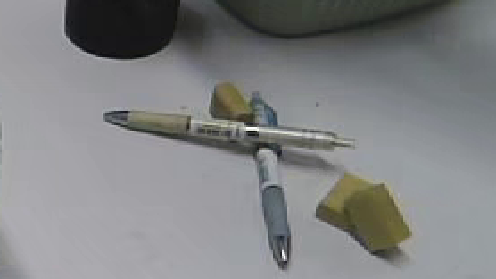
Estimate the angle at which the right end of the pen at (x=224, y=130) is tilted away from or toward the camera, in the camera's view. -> Toward by 7°
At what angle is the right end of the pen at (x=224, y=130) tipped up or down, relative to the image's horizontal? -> Down by 6°
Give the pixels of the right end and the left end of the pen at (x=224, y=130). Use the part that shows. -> (x=354, y=143) and (x=105, y=118)
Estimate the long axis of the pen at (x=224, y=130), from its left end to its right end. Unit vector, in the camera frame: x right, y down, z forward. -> x=0.99, y=0.14, z=-0.09
